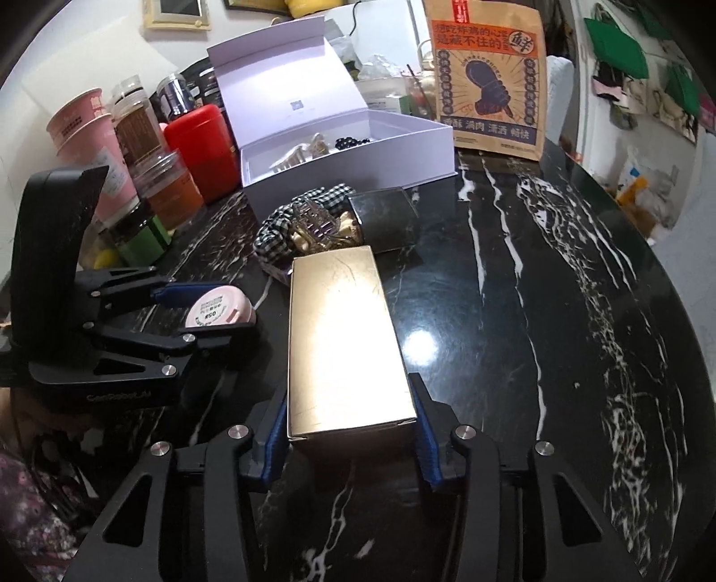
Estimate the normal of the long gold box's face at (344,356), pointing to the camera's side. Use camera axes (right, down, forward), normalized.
[-0.14, -0.70, -0.71]
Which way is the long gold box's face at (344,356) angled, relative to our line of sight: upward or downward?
Up.
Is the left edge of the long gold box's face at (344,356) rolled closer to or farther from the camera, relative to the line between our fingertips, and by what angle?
9 deg farther.
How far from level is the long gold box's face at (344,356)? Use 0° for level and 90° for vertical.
3 deg.
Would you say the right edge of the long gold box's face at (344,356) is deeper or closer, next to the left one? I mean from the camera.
Closer.
